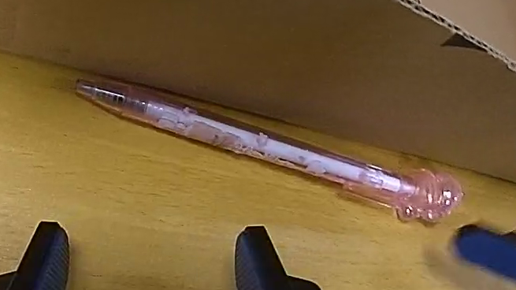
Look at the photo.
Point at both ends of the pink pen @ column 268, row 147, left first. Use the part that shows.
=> column 76, row 84 and column 458, row 210
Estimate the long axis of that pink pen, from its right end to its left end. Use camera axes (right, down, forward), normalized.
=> x=-0.88, y=-0.29, z=-0.38
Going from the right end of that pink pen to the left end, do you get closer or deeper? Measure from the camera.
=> closer
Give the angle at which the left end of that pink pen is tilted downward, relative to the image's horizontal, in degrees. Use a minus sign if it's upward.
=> -18
